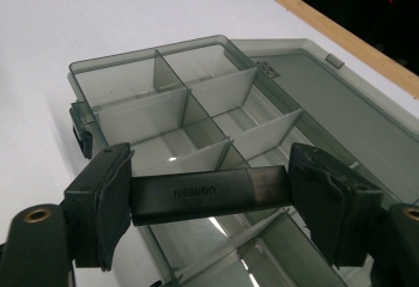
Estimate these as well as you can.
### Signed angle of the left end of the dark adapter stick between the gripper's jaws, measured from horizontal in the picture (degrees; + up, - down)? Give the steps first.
Ends: left <130, 202>; right <290, 185>
Result: -6

